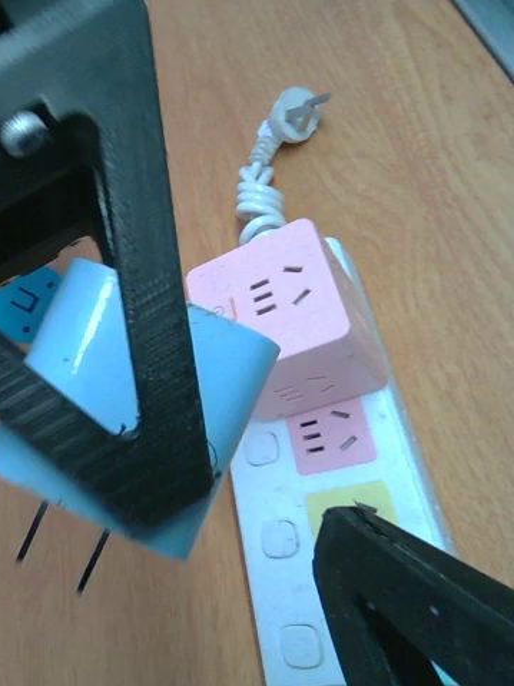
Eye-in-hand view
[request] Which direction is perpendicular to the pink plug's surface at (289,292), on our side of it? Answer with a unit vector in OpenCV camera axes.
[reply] [-0.37, -0.36, -0.86]
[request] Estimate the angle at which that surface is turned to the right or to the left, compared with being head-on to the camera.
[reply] 21 degrees left
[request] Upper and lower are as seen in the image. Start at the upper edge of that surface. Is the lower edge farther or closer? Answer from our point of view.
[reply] Closer
